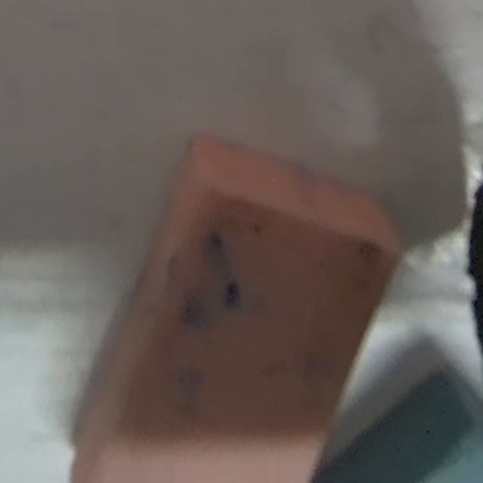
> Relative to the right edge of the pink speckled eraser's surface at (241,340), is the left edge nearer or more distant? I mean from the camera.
Nearer
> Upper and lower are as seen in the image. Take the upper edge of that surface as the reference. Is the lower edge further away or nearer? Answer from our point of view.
Further away
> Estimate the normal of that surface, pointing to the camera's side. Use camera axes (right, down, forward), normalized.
[0.16, 0.59, -0.79]
